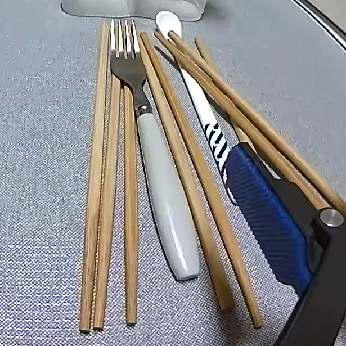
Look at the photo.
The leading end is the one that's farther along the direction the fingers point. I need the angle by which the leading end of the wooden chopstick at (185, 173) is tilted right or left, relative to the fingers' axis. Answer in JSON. {"direction": "left", "degrees": 6}
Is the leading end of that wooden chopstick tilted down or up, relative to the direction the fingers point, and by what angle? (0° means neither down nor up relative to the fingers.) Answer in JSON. {"direction": "up", "degrees": 19}
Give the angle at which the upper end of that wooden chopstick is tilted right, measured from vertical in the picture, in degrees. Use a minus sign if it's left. -18
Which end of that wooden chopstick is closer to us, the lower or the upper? lower
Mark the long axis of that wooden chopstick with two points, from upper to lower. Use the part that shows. (136, 36) and (227, 308)
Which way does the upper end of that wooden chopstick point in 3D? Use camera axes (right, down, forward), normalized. [-0.26, -0.81, 0.53]
